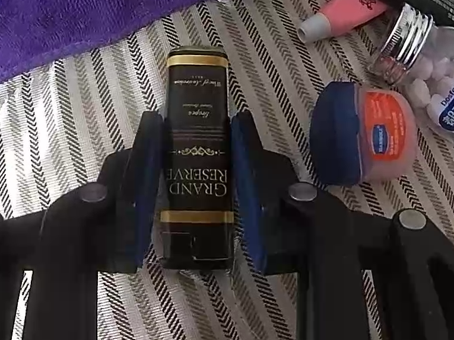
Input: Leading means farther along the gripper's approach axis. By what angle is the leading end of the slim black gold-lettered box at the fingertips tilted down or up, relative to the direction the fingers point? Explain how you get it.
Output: Ends: upper (x=197, y=47); lower (x=196, y=269)
Axis, lower to upper (right, down, forward): [-0.02, -0.99, 0.15]
Fingers: [-0.09, -0.61, 0.79]
Result: Up by 44°
